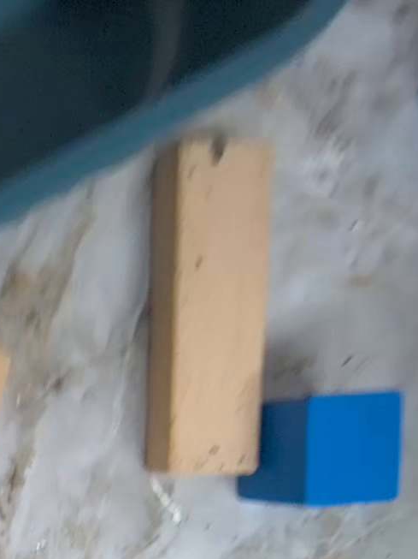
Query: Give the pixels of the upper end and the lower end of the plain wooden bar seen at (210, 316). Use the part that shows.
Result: (218, 132) and (204, 474)
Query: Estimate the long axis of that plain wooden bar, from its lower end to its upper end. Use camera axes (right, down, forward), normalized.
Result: [-0.04, -0.98, 0.21]
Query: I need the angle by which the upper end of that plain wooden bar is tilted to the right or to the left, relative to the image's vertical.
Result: Right by 2 degrees
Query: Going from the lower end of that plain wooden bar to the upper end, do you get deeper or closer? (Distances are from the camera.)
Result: Deeper
